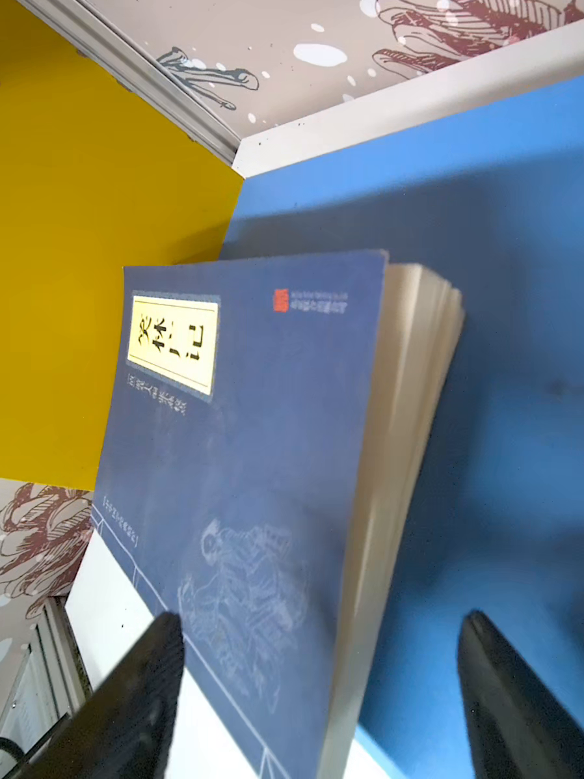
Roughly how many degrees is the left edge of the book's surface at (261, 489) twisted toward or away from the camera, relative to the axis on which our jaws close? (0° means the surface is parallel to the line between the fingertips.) 48 degrees away.
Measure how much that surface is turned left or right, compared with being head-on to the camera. 55 degrees left.
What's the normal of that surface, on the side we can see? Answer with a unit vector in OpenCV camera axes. (-0.78, -0.10, -0.61)
